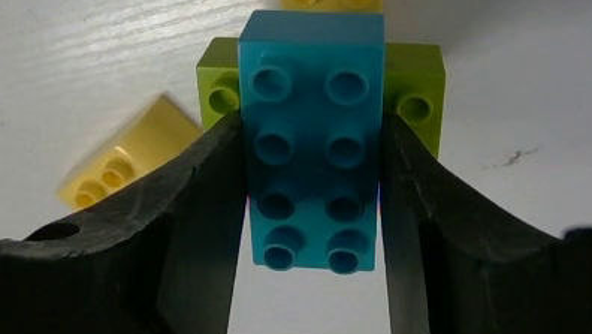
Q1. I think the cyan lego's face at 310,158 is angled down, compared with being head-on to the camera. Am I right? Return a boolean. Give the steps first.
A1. Normal (right, down, forward): x=-0.11, y=0.57, z=-0.81
Result: True

